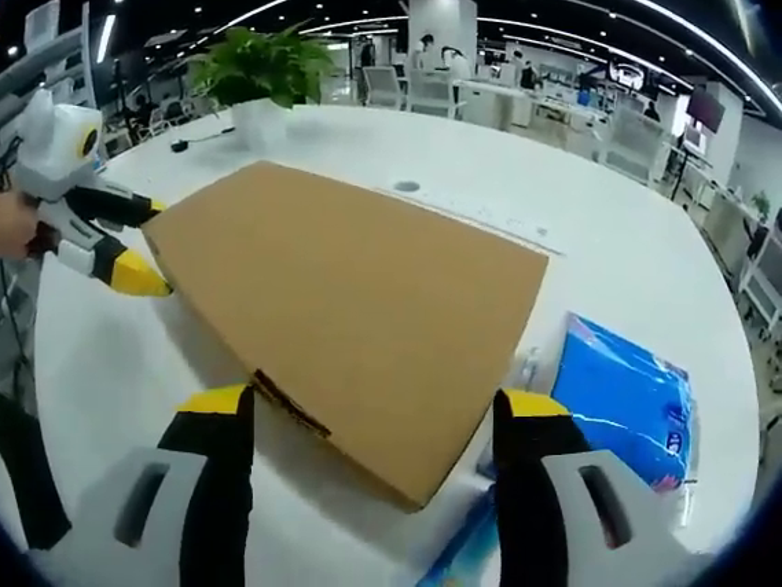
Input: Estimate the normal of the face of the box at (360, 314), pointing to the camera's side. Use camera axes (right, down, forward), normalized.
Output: (0.02, -0.68, -0.73)
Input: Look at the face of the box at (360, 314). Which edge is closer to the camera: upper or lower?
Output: The lower edge
